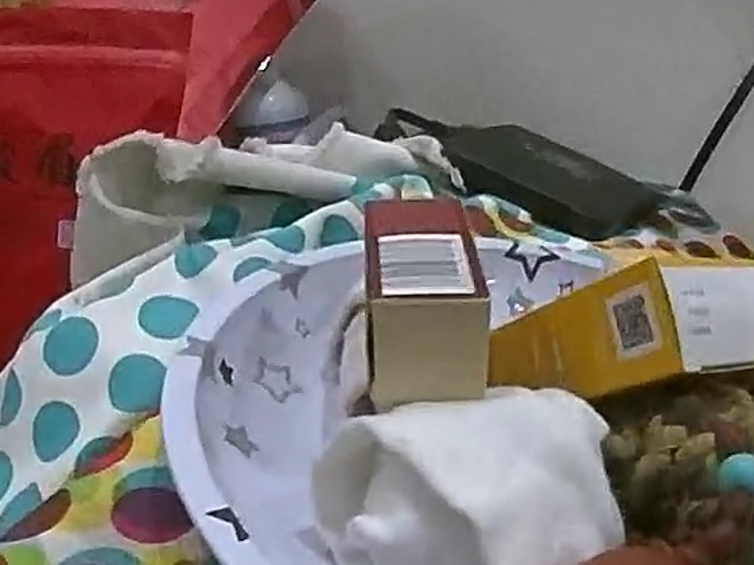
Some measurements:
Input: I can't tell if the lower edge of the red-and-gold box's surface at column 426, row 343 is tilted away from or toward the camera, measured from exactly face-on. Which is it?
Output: Away
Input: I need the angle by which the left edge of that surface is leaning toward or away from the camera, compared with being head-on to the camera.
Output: 9 deg toward
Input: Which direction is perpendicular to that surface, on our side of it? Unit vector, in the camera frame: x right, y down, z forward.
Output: (0.09, 0.40, -0.91)
